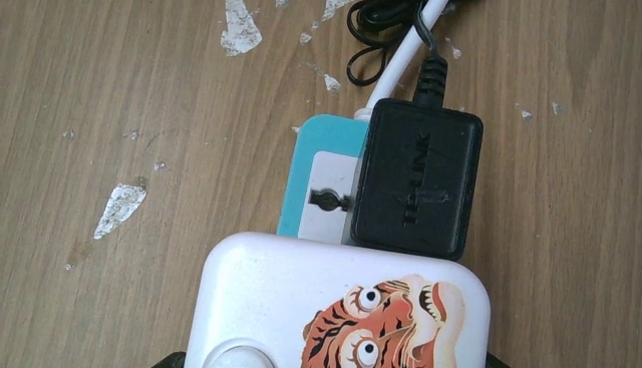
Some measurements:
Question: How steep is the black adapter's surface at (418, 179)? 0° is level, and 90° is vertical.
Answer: 4°

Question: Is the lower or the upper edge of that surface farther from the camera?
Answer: the upper edge

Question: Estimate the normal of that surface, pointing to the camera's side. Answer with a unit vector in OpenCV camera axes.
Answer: (-0.04, -0.24, -0.97)

